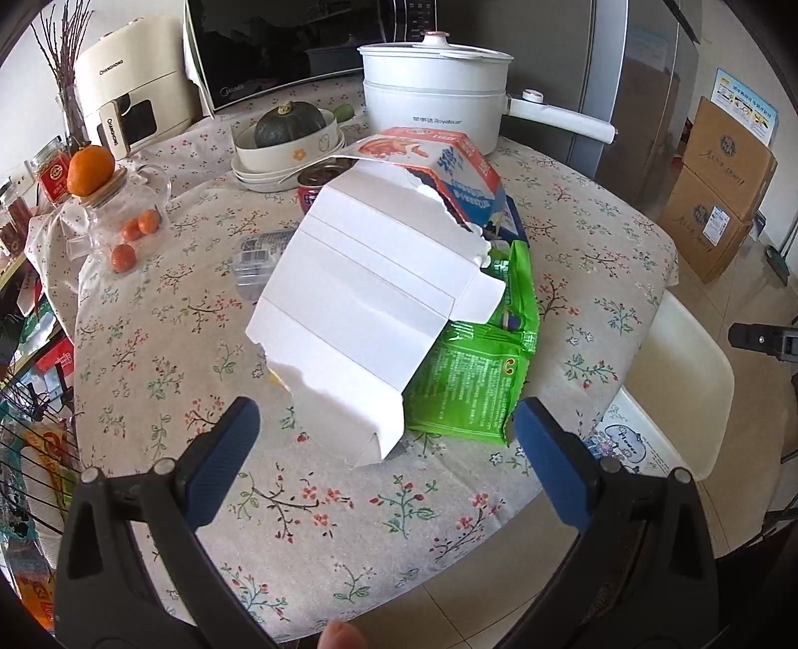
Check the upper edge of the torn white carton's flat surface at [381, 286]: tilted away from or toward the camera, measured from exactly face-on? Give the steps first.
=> Normal (right, down, forward): [-0.09, -0.08, -0.99]
Result: Away.
